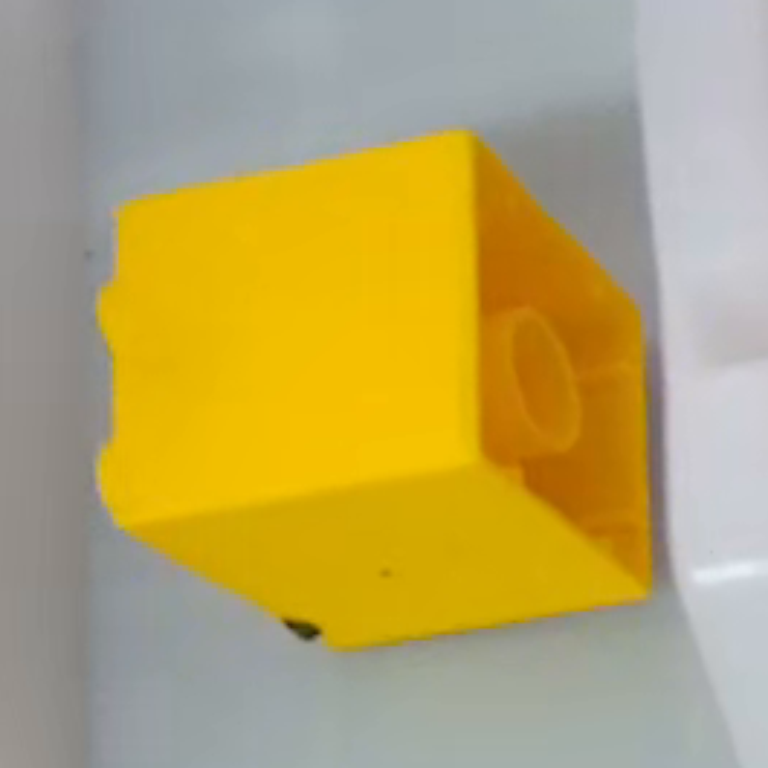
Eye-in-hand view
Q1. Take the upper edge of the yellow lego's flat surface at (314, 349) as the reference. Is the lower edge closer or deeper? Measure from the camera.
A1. closer

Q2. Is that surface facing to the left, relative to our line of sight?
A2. yep

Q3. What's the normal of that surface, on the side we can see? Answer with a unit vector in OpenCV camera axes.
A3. (-0.52, -0.39, -0.76)

